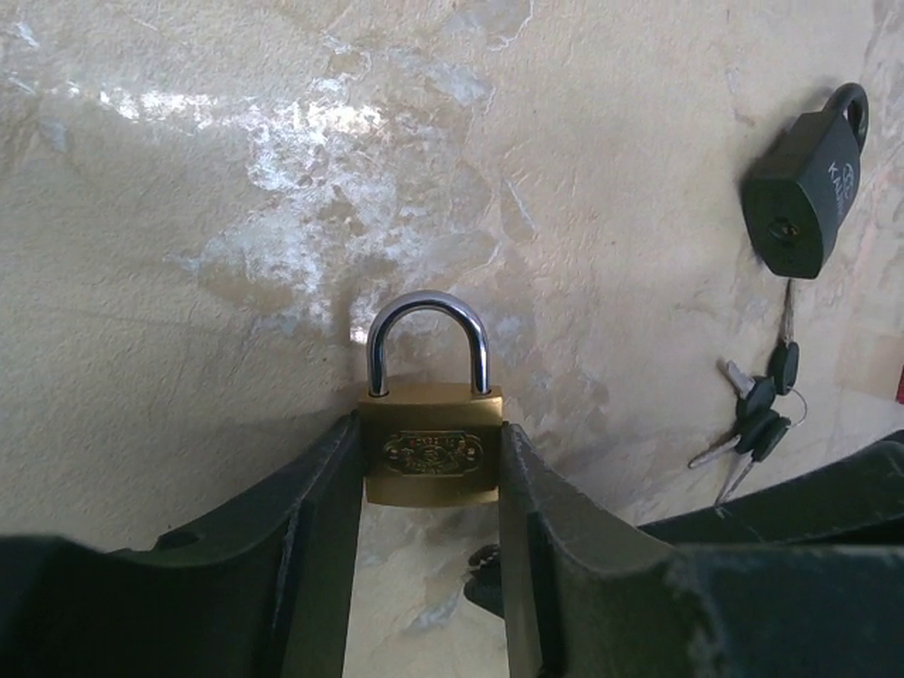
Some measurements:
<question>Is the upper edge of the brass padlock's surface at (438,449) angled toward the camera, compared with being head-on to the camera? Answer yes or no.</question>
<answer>Yes.</answer>
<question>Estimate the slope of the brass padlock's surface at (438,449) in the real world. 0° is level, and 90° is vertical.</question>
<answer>36 degrees.</answer>
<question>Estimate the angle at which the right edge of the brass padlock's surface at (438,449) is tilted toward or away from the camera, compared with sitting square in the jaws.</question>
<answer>2 degrees toward.</answer>
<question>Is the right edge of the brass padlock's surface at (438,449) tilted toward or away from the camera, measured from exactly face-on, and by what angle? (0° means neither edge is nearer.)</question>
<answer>4 degrees toward.</answer>
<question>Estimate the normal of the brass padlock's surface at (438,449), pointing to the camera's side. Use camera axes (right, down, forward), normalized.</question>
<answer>[-0.03, 0.35, -0.94]</answer>
